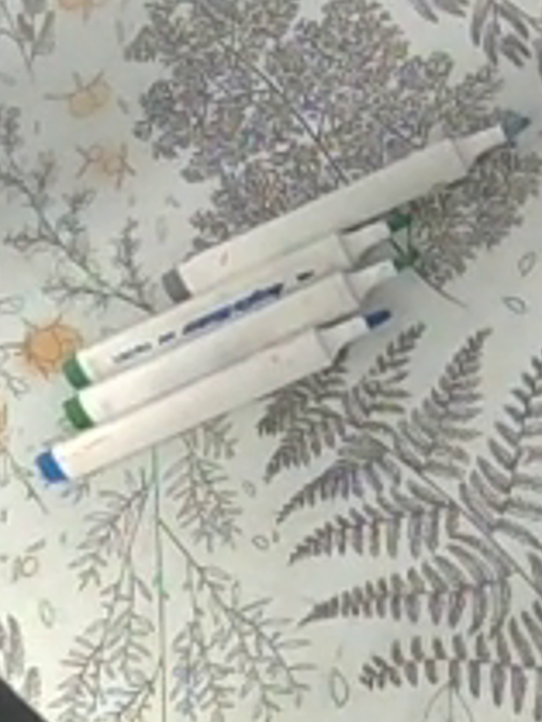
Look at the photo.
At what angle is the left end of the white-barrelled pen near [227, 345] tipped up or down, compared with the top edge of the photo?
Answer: Down by 25°
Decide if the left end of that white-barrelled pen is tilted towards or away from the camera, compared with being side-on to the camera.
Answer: Away
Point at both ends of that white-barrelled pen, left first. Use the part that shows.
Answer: [68, 419] and [395, 268]
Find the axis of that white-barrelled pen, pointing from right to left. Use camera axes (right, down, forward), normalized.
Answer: x=-0.90, y=0.43, z=0.13
